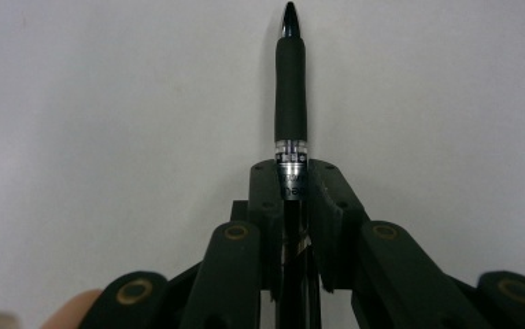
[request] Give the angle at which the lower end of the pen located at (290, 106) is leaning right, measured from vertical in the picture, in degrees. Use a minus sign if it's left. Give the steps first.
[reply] Ends: lower (291, 199); upper (288, 3)
Result: 1
